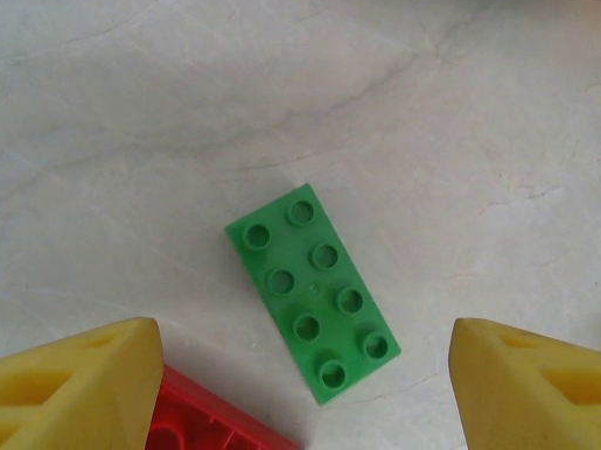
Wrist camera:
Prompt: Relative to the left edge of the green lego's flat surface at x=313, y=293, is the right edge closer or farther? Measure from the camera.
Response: Farther.

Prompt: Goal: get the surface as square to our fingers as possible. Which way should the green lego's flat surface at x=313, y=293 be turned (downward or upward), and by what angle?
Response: Turn it down by 38 deg.

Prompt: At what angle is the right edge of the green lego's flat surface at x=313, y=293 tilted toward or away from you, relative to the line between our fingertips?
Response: Away by 11 deg.

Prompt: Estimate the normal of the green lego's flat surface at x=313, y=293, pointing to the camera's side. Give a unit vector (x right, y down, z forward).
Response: (0.18, -0.09, -0.98)

